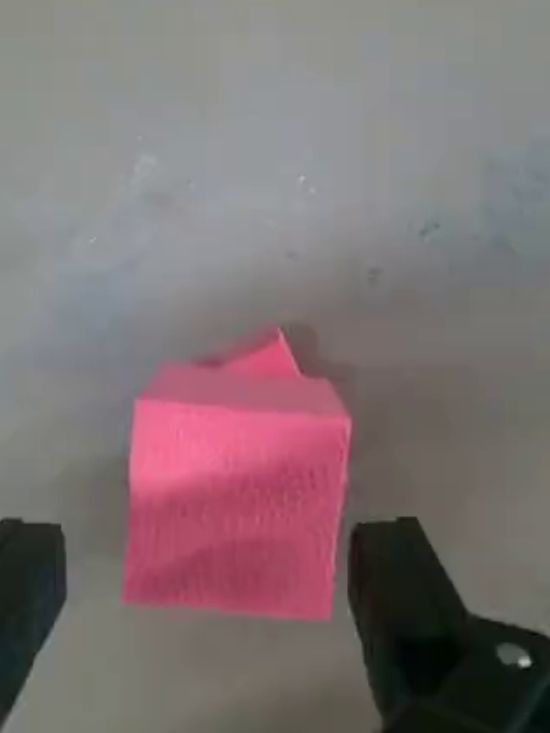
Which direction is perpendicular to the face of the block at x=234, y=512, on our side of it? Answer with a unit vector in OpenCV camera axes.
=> (0.02, 0.12, -0.99)
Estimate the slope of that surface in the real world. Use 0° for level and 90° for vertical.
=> 2°
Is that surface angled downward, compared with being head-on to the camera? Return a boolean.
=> true
